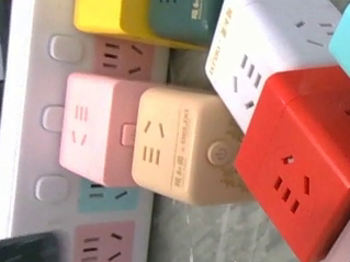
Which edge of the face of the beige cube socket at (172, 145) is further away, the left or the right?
left
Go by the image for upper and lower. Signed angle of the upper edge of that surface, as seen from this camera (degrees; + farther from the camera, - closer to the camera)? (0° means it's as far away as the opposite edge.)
3
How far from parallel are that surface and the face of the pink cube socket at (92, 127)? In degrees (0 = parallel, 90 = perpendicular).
2 degrees
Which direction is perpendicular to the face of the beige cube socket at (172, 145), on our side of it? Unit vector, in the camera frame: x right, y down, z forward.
(-0.86, -0.04, -0.51)
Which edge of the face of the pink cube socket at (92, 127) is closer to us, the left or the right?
right
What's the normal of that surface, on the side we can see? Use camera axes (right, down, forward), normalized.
(-0.87, -0.04, -0.48)
